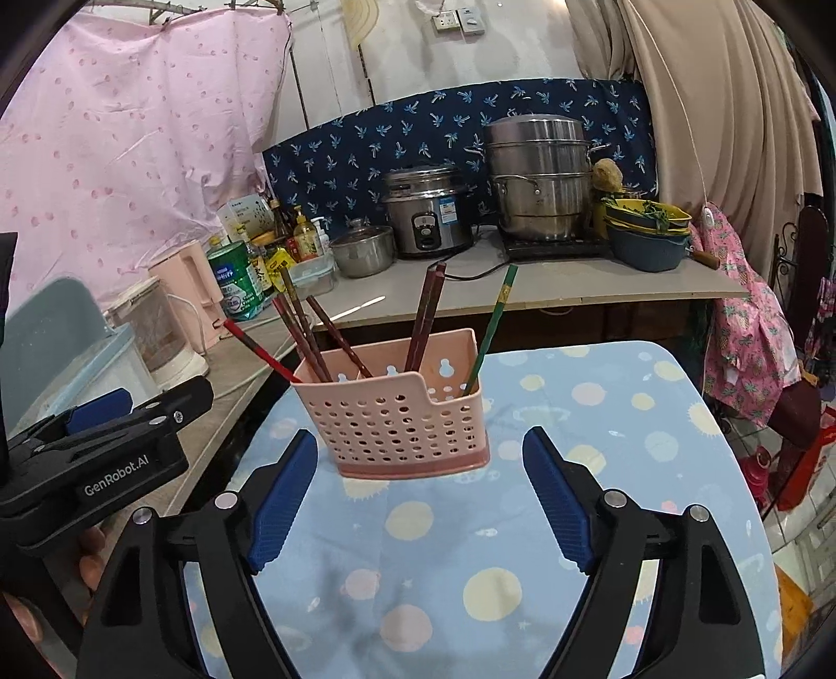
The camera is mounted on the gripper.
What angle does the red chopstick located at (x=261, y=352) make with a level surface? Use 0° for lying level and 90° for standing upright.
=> 69 degrees
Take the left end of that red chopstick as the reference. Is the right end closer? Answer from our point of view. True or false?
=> false
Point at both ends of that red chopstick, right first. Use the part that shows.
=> (x=299, y=384) and (x=224, y=320)
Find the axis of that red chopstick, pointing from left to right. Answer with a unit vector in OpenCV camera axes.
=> x=0.47, y=0.62, z=0.63
